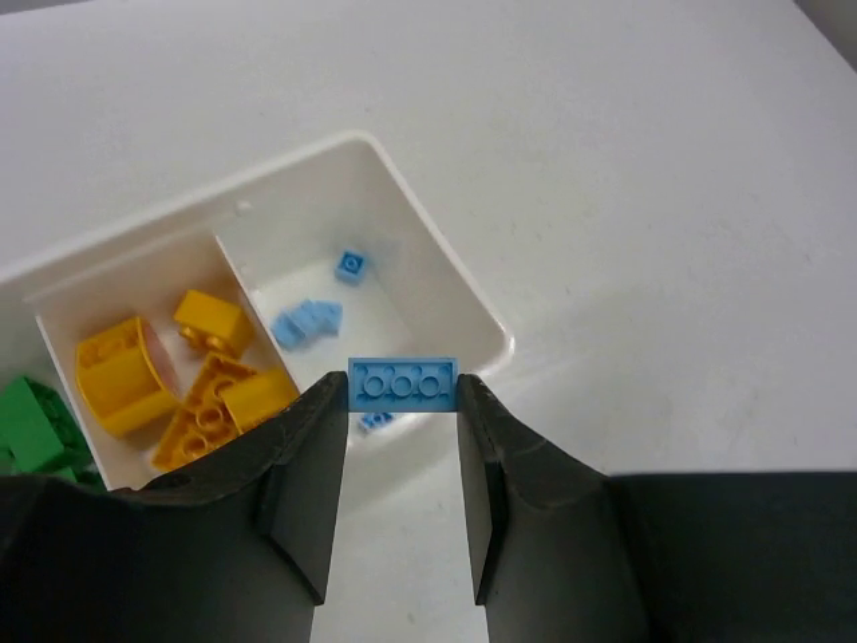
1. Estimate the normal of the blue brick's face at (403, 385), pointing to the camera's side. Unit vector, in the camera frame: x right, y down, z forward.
x=0.04, y=-0.25, z=-0.97
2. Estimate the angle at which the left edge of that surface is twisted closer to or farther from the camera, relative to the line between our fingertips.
Closer by 3 deg
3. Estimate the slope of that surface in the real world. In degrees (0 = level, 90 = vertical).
9 deg
